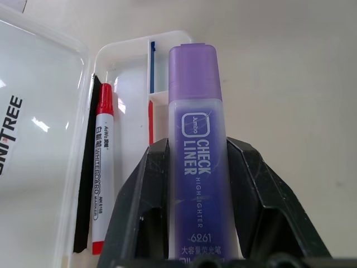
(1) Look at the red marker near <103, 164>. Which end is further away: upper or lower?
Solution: upper
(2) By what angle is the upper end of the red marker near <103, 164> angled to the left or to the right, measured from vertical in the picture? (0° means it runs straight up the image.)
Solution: right by 2°
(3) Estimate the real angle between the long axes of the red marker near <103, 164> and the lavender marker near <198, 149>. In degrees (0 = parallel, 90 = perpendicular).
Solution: 5°
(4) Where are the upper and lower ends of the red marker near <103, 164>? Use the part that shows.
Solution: <106, 83> and <101, 253>
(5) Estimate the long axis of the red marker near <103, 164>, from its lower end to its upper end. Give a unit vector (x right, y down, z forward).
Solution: x=-0.11, y=-0.90, z=0.41
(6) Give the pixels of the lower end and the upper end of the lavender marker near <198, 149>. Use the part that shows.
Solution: <203, 262> and <192, 44>
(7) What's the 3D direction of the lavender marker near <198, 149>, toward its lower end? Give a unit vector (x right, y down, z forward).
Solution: x=0.01, y=0.92, z=-0.40
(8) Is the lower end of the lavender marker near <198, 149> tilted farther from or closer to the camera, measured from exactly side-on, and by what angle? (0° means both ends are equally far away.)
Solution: closer by 24°
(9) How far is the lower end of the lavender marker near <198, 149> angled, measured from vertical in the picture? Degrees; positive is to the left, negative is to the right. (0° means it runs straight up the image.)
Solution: -3
